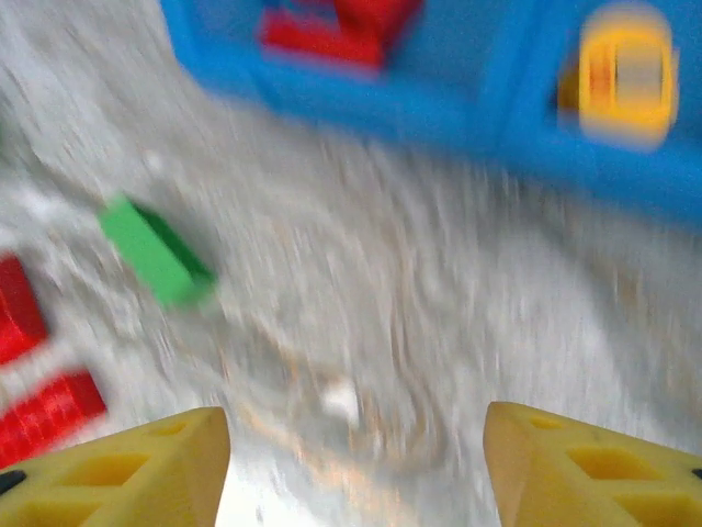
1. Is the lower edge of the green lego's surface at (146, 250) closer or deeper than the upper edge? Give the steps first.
Normal (right, down, forward): [-0.16, -0.13, -0.98]
Result: Closer
